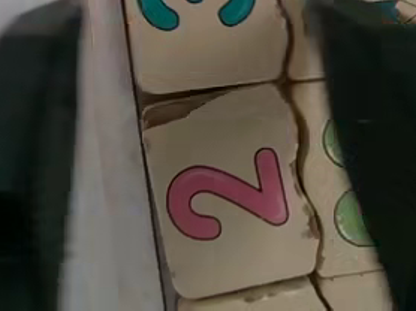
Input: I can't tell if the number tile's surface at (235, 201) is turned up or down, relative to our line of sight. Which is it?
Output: down
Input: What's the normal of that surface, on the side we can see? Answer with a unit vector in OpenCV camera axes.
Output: x=0.10, y=0.31, z=-0.95
